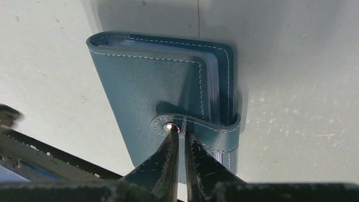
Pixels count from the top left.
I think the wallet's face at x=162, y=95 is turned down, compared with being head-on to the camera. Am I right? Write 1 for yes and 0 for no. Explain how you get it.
Normal (right, down, forward): [-0.39, 0.62, -0.68]
Result: 1
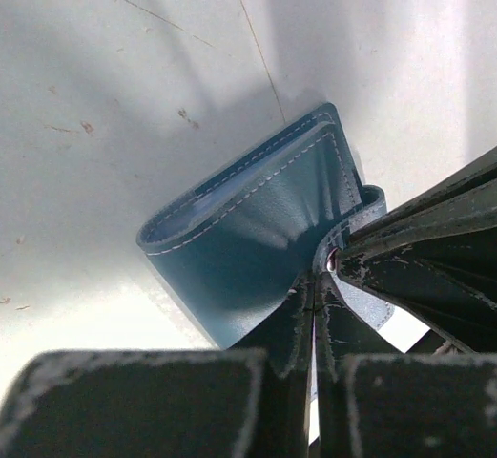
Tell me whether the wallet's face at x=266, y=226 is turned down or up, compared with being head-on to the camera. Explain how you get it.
Normal (right, down, forward): [0.49, 0.33, -0.81]
Result: down
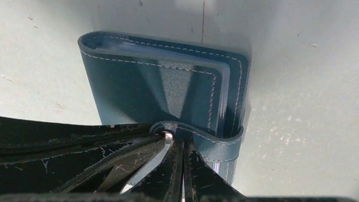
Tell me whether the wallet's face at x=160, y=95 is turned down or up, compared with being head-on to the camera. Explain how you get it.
Normal (right, down, forward): [-0.27, 0.56, -0.78]
Result: down
